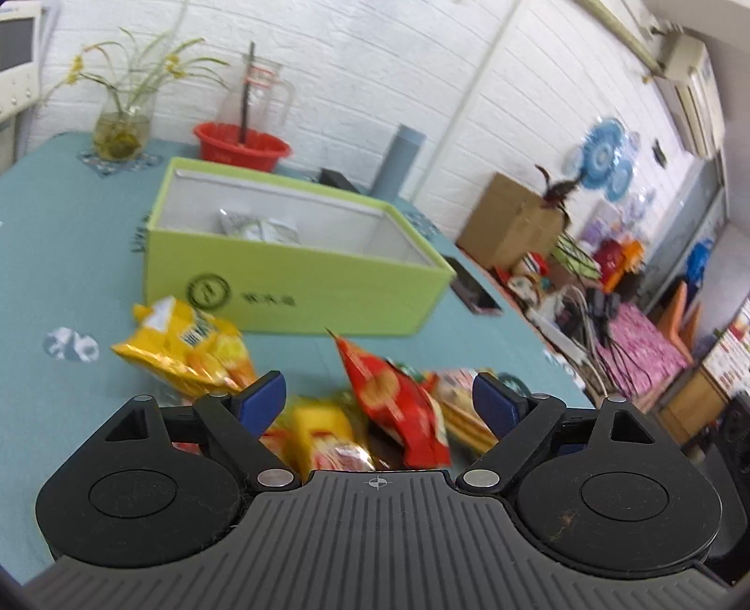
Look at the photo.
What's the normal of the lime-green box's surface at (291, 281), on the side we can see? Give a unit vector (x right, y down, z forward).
x=0.38, y=0.66, z=-0.65

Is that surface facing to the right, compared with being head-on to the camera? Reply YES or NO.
YES

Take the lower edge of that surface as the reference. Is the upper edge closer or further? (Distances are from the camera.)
closer

